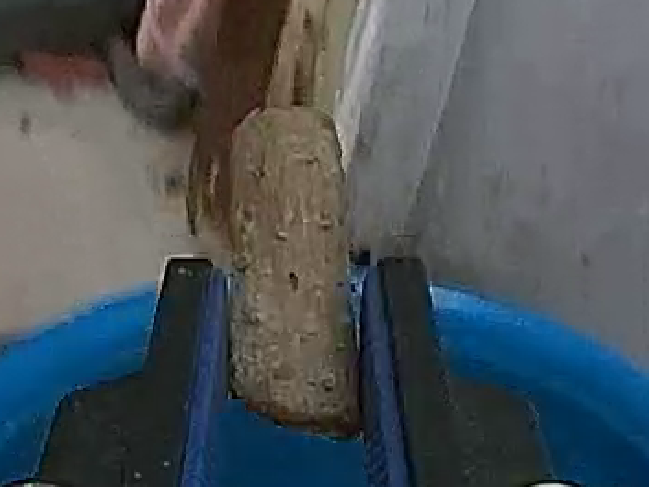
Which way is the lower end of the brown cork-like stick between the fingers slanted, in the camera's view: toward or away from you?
Toward me.
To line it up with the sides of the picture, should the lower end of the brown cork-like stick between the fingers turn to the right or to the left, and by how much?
Turn it to the left by 1°.
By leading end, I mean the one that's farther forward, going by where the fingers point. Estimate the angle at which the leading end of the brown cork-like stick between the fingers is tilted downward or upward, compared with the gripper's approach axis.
Upward by 30°.
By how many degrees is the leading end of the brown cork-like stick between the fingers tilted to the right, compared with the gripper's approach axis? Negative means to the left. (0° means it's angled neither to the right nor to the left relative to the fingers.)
0
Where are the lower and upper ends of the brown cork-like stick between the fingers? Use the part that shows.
<293, 439> and <288, 108>
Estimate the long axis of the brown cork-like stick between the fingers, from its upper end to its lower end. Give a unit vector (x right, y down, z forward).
x=0.03, y=0.84, z=-0.54
